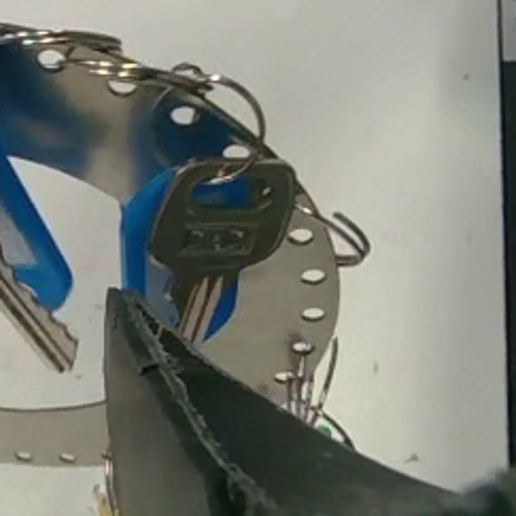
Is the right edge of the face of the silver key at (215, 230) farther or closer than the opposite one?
farther

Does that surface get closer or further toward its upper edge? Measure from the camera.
closer

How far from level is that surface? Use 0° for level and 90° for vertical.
78 degrees

